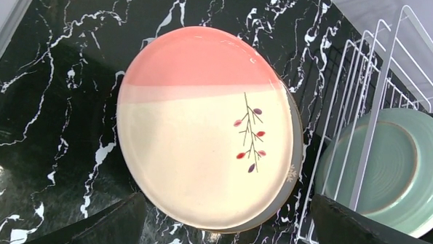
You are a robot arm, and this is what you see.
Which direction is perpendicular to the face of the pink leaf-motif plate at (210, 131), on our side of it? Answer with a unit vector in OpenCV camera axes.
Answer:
x=0.52, y=-0.15, z=-0.84
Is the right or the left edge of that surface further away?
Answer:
right
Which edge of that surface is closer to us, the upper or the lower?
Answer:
lower
